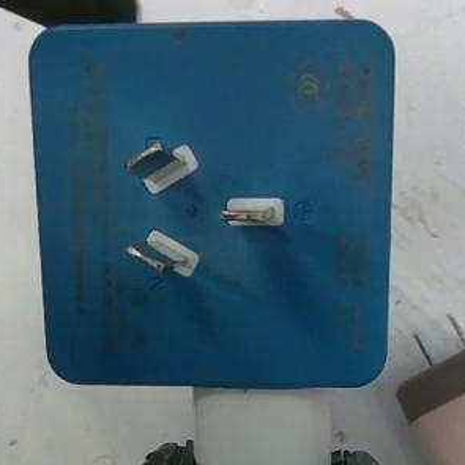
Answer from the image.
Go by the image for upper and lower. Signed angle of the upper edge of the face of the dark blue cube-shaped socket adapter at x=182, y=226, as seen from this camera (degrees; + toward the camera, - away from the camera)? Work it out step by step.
Normal (right, down, forward): x=-0.12, y=-0.02, z=-0.99
Result: -2
